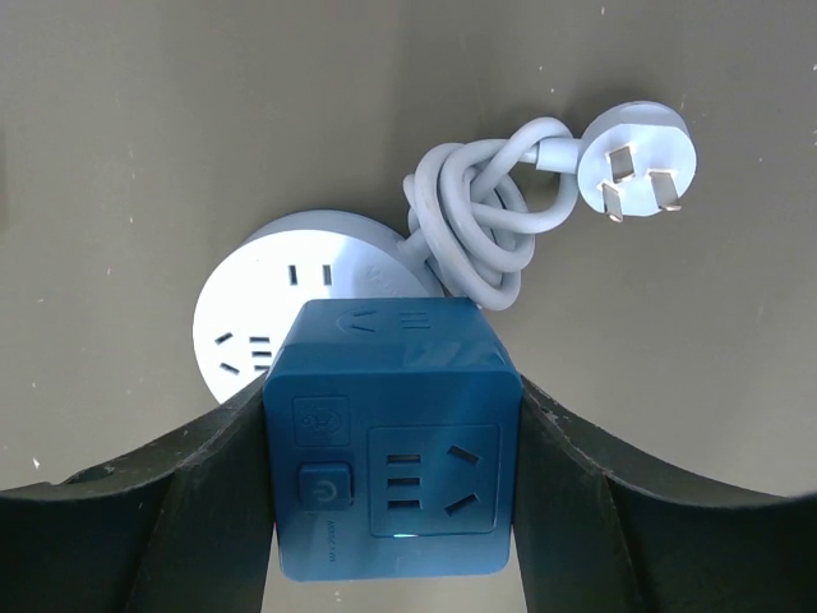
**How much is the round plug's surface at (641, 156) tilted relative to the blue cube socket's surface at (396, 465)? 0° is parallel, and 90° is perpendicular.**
14 deg.

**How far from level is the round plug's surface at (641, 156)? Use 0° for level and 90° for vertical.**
5 deg.

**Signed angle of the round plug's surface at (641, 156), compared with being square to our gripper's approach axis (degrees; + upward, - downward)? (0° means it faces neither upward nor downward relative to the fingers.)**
27

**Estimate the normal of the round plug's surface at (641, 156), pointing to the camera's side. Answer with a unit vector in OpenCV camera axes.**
[-0.14, 0.38, -0.91]

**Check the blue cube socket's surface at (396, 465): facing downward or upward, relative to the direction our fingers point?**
Upward.

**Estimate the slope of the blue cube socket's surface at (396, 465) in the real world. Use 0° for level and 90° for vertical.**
11 deg.

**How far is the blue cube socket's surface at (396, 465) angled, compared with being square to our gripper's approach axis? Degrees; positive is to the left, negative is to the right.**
-3

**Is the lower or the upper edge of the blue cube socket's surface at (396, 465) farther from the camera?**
The lower edge.

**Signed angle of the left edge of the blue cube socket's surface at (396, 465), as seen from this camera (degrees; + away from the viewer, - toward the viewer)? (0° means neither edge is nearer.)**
-2

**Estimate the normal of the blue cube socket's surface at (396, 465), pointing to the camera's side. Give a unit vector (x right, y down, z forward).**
[0.05, 0.24, -0.97]

